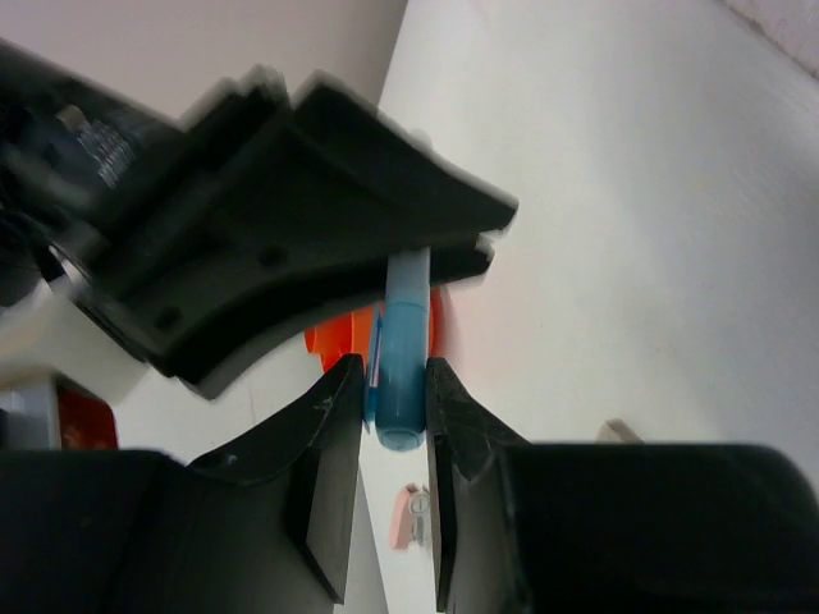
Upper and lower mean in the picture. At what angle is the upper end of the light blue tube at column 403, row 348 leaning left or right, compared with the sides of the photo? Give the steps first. Ends: upper column 410, row 248; lower column 396, row 450
Result: right by 4°
